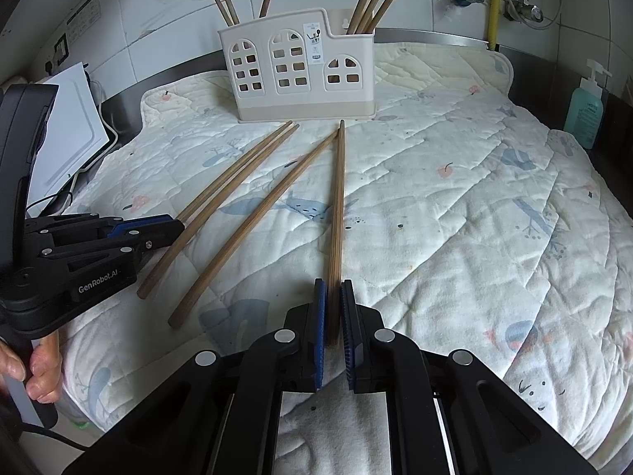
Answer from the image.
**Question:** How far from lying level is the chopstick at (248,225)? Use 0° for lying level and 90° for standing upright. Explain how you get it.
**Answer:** Ends: upper (335,131); lower (170,326)
Axis, lower to upper (right, down, forward): [0.45, -0.70, 0.55]
Up: [-0.13, -0.67, -0.73]
Result: 1°

